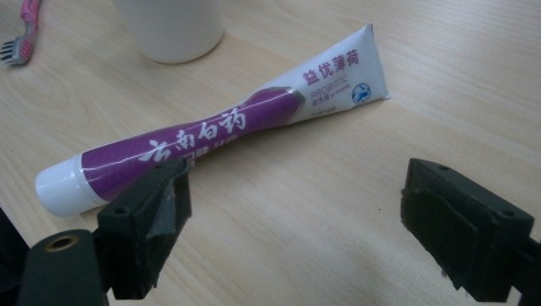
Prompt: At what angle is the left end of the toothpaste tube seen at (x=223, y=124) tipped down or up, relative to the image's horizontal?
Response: 22 degrees down

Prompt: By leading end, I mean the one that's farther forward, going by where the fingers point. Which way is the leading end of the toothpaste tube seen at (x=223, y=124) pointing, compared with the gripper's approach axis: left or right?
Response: right

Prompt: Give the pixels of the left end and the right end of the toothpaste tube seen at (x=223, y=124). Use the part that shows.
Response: (x=39, y=198) and (x=382, y=60)

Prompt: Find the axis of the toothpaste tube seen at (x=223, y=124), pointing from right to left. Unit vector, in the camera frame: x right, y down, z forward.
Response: x=-0.90, y=0.39, z=-0.17

